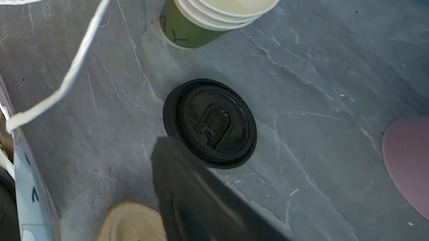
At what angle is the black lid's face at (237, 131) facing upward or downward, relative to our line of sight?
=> 7 degrees upward
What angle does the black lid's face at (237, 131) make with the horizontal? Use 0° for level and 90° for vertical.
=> 3 degrees
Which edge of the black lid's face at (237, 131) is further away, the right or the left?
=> the right edge
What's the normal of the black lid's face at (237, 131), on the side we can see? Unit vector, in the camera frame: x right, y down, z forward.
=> [0.42, -0.12, -0.90]
